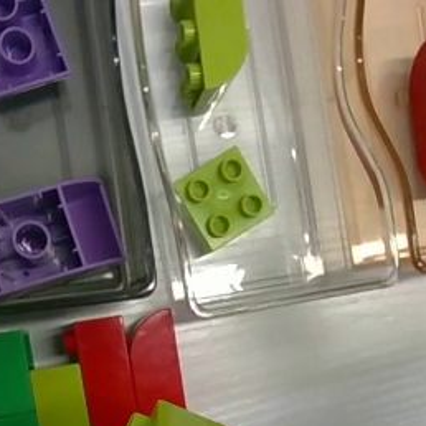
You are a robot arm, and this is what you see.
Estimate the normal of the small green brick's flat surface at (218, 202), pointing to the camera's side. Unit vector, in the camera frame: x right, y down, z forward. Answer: [0.22, -0.15, -0.96]
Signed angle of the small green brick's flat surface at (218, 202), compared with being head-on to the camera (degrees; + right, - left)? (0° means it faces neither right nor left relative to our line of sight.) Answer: 14
